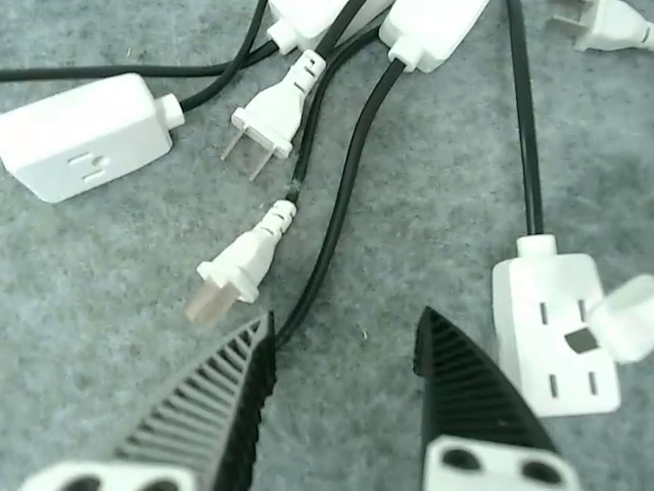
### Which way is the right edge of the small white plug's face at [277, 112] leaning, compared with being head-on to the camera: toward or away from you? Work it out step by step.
Normal (right, down, forward): [0.32, -0.12, -0.94]
Result: Away from me.

